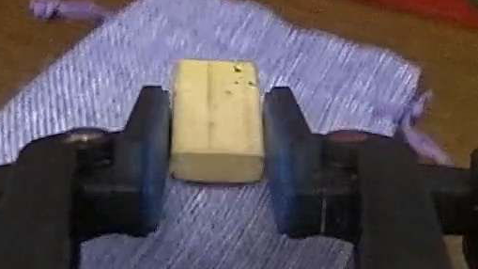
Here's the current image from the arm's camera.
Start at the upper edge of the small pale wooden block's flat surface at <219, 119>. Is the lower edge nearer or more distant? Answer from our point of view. Nearer.
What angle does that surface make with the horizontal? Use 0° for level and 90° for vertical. 5 degrees.
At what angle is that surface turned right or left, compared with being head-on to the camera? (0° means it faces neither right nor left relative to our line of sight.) 6 degrees right.
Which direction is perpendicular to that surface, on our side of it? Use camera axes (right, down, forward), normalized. (0.09, -0.74, -0.67)
